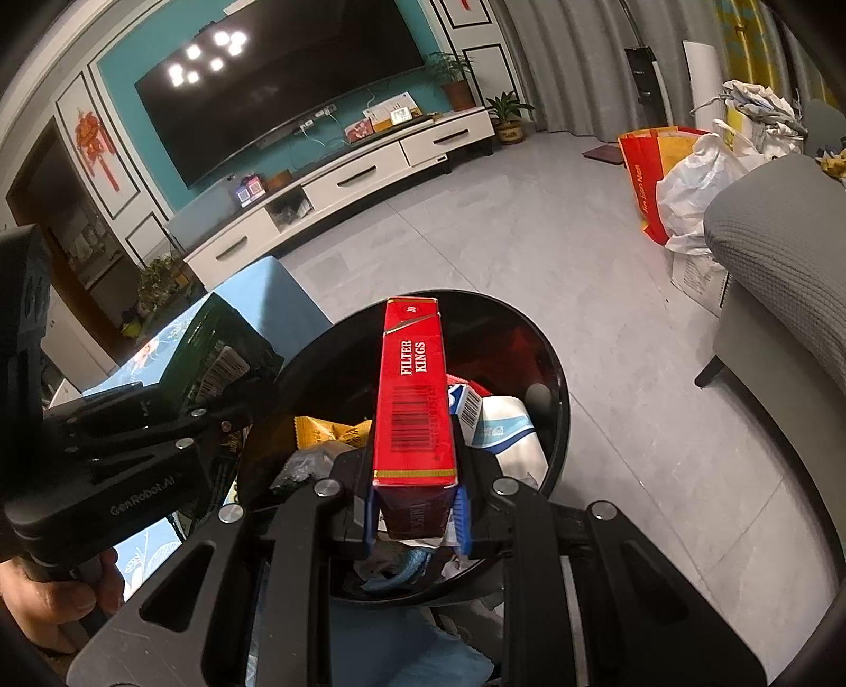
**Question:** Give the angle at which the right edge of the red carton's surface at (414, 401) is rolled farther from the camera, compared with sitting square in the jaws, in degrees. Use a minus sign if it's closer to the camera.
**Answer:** 0

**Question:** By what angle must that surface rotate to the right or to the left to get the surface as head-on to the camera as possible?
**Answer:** Turn it right by 1°

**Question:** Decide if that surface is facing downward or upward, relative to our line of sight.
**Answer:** Up

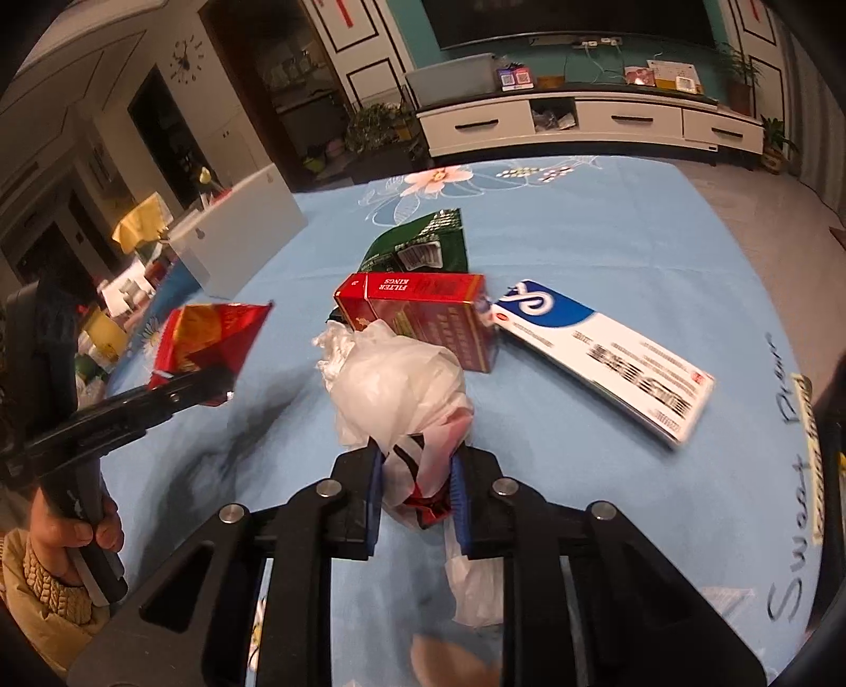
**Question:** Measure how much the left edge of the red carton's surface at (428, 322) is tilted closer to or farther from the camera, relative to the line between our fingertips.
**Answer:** Farther by 22°

